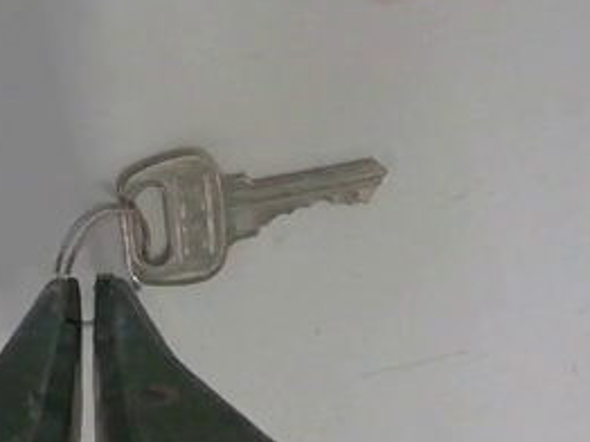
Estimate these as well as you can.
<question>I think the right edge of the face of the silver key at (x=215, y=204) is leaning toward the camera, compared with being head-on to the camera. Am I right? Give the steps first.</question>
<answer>Normal (right, down, forward): [0.42, 0.30, -0.86]
Result: No</answer>
